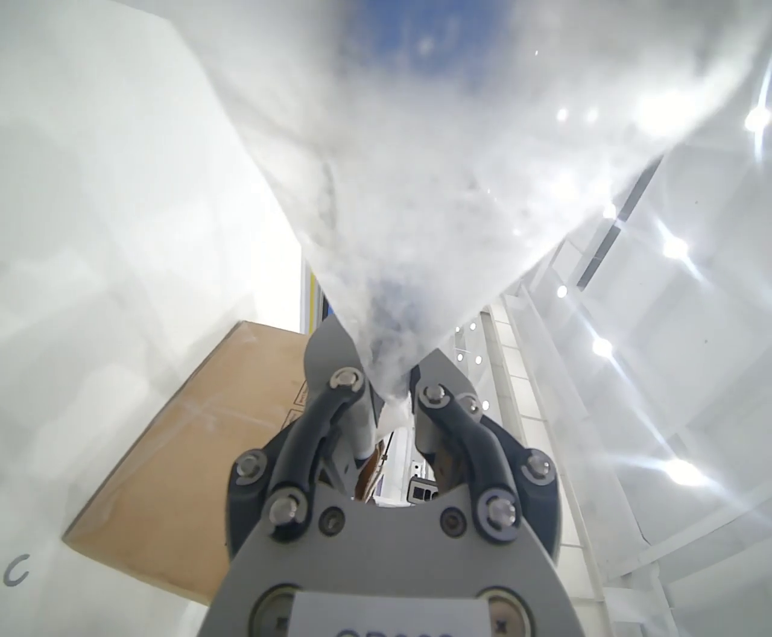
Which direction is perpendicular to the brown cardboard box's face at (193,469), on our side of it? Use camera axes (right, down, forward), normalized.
[0.17, -0.76, -0.63]
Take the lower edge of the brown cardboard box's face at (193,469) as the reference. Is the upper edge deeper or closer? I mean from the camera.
Deeper
